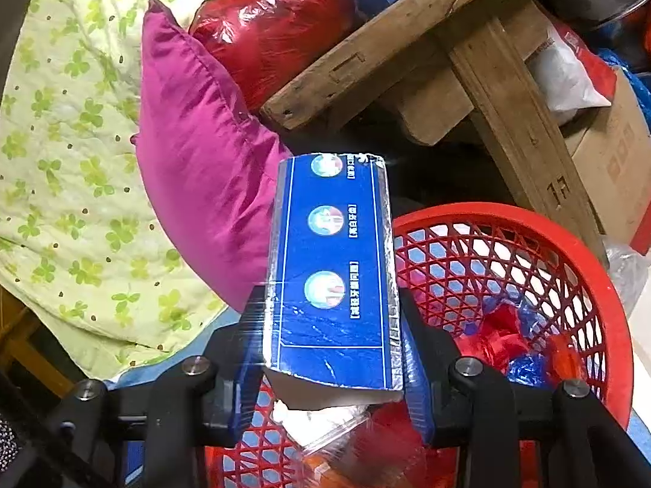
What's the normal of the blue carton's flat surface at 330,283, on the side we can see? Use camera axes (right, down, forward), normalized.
x=0.03, y=-0.50, z=-0.86

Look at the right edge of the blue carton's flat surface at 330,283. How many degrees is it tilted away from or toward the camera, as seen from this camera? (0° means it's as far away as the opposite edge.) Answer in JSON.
{"direction": "away", "degrees": 2}

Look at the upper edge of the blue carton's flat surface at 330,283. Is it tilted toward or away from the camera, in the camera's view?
away

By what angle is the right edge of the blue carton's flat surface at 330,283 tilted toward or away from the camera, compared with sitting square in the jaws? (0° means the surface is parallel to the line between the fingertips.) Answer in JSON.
{"direction": "away", "degrees": 2}

